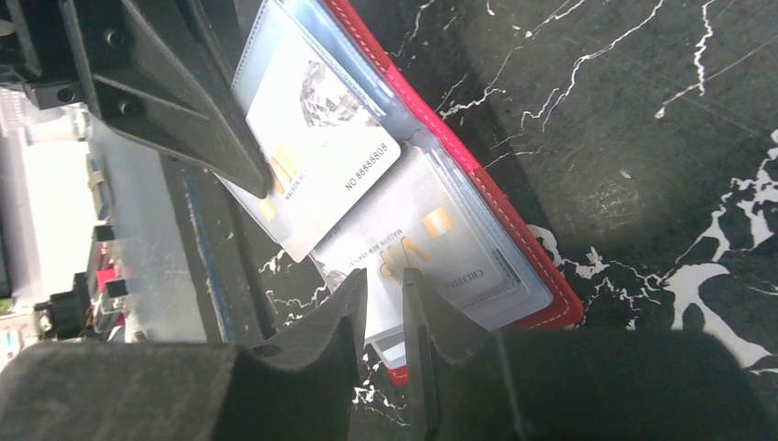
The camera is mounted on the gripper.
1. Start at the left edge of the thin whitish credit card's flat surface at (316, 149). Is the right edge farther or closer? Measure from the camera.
closer
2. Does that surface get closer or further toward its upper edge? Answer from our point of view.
closer
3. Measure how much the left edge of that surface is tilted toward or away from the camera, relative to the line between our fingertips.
away by 33 deg
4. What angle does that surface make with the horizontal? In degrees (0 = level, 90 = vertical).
21 deg
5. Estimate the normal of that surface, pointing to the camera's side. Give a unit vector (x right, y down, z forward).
x=-0.53, y=0.40, z=-0.75
